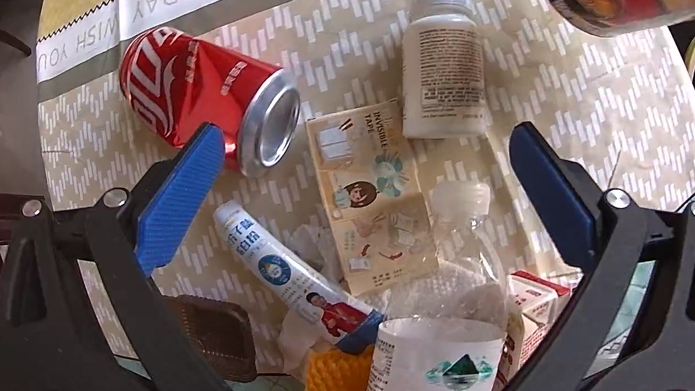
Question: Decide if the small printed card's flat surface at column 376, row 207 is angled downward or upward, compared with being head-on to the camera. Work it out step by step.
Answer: Normal (right, down, forward): x=0.08, y=0.11, z=-0.99
Result: down

